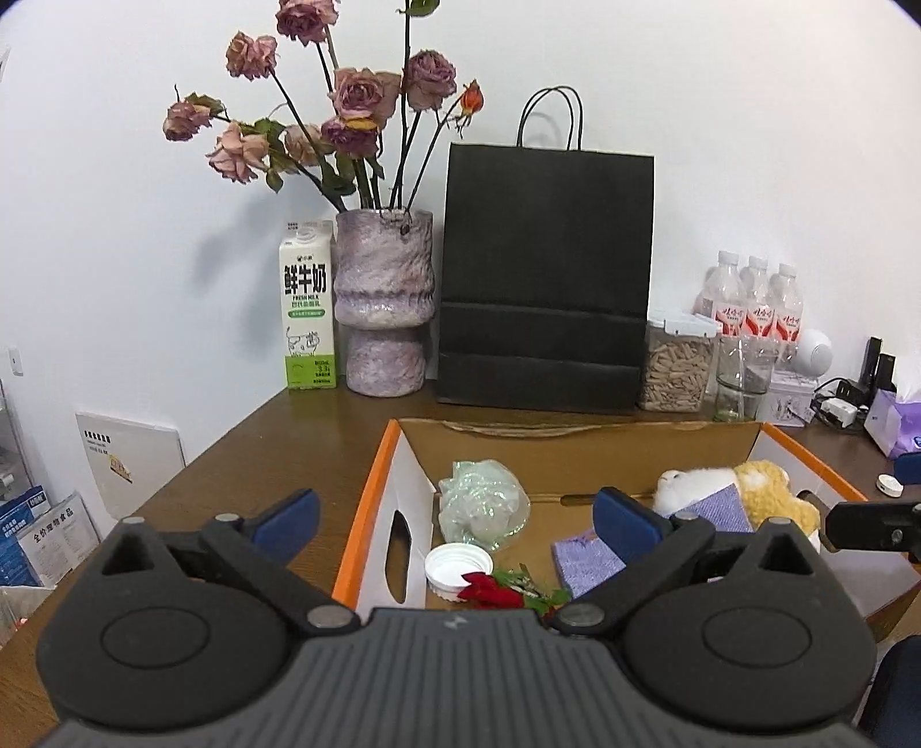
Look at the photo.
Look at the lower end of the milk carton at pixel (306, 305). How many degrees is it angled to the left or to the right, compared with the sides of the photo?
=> 2 degrees right
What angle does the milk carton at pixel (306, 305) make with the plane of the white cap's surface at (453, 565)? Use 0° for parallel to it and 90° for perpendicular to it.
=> 81 degrees
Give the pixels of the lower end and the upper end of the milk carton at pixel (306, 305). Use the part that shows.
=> (311, 388) and (306, 221)
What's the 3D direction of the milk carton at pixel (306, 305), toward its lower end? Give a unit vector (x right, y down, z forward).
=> [-0.03, 0.96, 0.27]
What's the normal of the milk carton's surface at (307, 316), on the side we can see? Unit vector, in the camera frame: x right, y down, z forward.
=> [0.14, 0.27, -0.95]
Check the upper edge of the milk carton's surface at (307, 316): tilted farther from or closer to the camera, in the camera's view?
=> closer
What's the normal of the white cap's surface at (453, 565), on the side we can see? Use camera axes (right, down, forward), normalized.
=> [0.04, -0.91, -0.41]
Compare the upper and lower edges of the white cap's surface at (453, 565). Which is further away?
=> upper
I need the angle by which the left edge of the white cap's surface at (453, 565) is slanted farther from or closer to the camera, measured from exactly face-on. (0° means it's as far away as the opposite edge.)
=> 2 degrees closer
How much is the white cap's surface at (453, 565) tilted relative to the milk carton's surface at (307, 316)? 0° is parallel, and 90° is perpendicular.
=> 82 degrees
